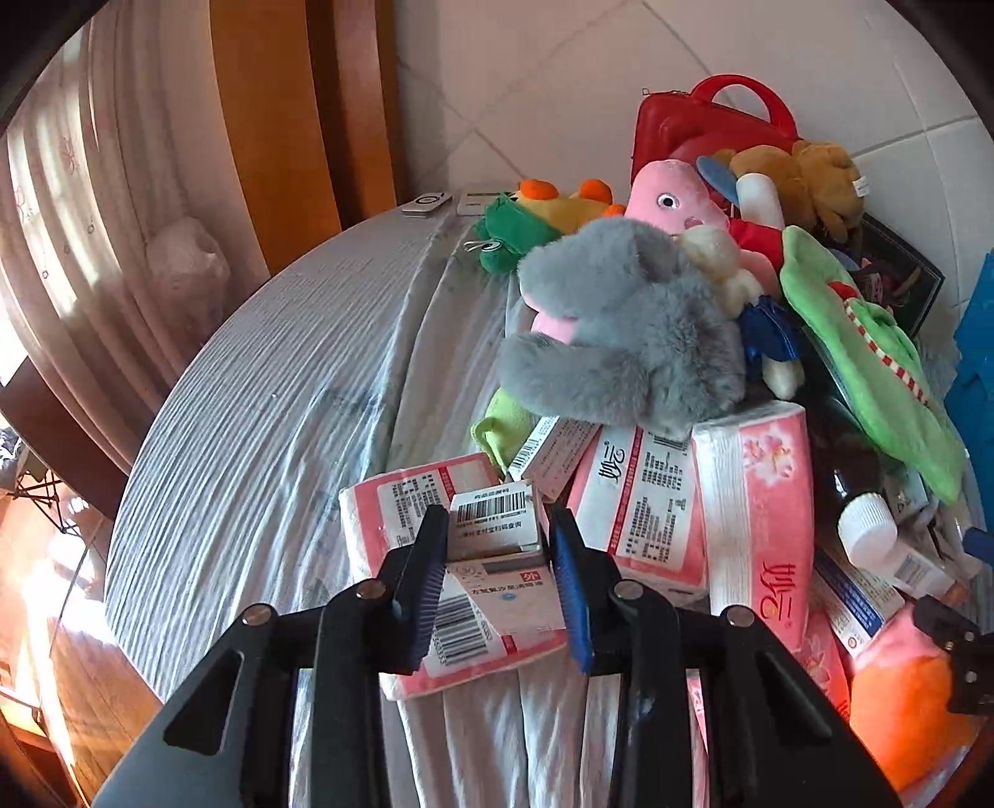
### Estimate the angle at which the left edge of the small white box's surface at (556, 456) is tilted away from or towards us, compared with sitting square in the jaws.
Towards us by 19°

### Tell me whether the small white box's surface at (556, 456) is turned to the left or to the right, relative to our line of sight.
To the right

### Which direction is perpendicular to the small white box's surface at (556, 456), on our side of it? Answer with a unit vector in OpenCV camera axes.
x=0.34, y=-0.09, z=-0.94

